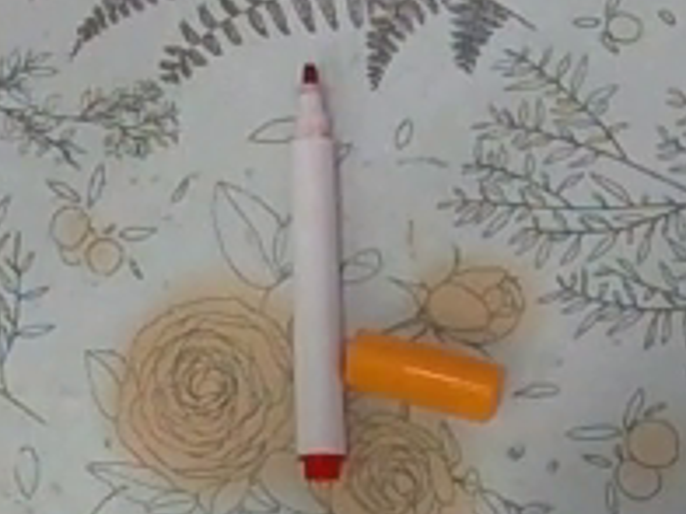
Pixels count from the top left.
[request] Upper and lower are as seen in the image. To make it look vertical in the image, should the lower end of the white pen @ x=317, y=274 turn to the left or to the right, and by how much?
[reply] Turn it to the left by 1 degree.
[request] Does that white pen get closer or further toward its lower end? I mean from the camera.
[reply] Closer.
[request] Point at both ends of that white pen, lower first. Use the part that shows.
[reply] x=320, y=480 and x=314, y=64
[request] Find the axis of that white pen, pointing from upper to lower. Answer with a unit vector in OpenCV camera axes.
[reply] [0.02, 0.96, -0.27]
